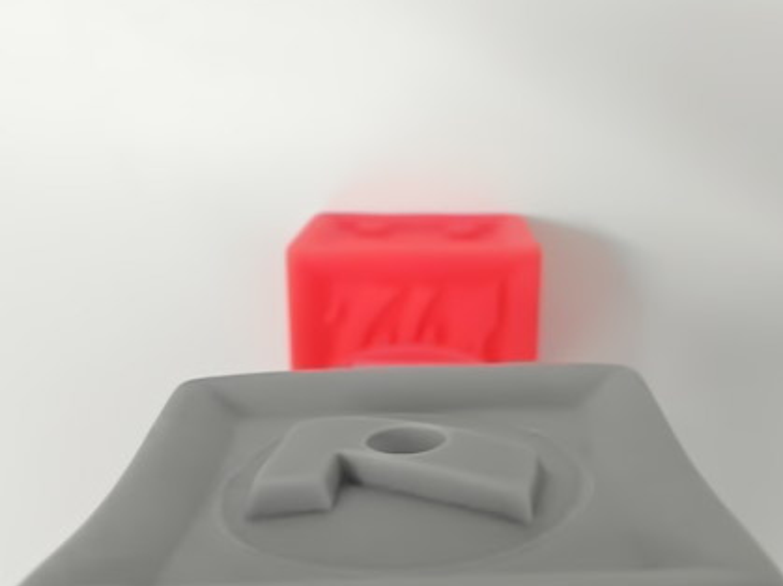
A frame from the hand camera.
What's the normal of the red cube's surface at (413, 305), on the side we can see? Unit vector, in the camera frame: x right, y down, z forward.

[-0.07, 0.16, -0.99]

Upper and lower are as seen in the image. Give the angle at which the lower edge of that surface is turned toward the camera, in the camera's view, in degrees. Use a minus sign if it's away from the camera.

-10

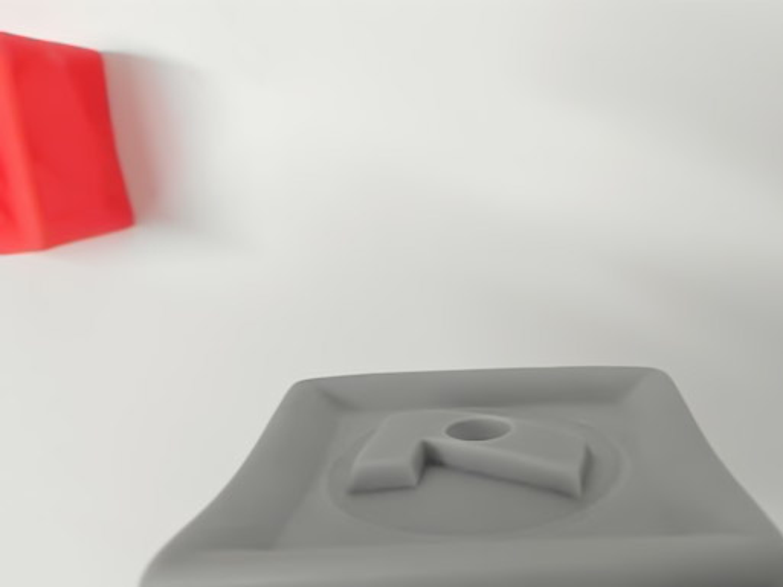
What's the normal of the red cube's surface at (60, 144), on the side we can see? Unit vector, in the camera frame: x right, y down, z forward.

[0.98, -0.10, -0.15]

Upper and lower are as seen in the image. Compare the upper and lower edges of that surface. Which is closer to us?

lower

